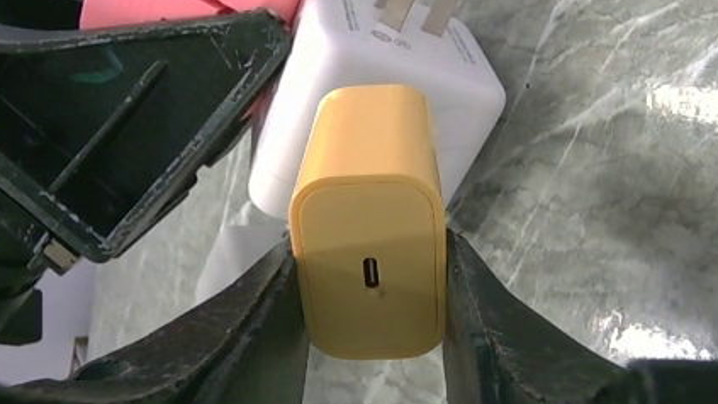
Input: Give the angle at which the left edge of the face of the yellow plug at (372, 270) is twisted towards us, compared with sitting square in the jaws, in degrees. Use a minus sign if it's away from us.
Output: 0
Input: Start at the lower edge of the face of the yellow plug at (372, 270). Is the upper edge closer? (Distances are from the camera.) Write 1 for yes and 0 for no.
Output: 1
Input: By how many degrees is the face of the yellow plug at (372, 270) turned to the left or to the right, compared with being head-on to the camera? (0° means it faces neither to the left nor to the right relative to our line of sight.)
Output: Left by 3°
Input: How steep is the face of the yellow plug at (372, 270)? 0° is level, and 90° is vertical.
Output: 64°
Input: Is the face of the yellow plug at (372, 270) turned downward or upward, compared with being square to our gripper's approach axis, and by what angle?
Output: Up by 21°
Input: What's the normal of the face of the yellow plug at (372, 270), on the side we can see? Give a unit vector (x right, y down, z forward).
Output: x=-0.05, y=0.54, z=-0.84
